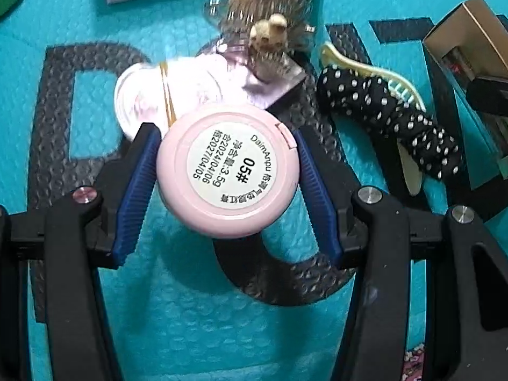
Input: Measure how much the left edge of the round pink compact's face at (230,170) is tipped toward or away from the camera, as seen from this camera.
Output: toward the camera by 4 degrees
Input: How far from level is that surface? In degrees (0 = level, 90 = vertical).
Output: 5 degrees
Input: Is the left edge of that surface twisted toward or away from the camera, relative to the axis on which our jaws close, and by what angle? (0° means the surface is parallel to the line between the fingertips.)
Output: toward the camera by 2 degrees
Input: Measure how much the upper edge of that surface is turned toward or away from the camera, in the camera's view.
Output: away from the camera by 11 degrees
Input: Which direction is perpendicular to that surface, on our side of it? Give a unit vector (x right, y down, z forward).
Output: (0.13, -0.14, -0.98)
